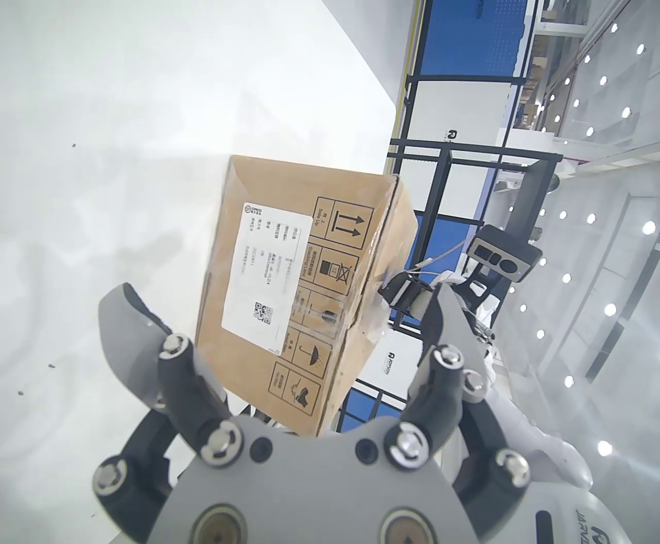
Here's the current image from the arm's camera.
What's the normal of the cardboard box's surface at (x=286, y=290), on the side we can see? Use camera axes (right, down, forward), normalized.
(-0.34, 0.12, -0.93)
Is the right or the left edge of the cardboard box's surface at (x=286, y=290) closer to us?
Right.
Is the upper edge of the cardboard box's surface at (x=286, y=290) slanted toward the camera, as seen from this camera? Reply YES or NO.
YES
